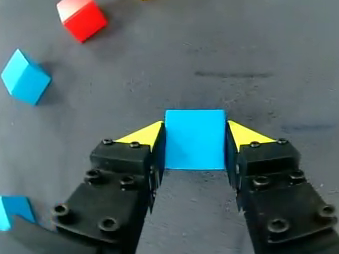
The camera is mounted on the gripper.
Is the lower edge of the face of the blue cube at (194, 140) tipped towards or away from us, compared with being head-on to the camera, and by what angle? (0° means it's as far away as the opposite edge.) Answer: towards us by 1°
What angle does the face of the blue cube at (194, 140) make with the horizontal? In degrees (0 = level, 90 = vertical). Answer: 3°
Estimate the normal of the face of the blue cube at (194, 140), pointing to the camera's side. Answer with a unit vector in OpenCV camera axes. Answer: x=-0.17, y=-0.08, z=-0.98
